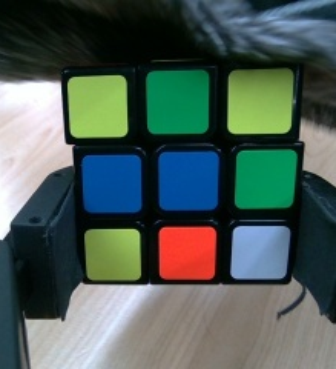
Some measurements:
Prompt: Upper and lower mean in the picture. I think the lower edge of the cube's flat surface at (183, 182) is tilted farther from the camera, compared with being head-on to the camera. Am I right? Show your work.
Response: Normal (right, down, forward): (-0.03, 0.20, -0.98)
Result: Yep

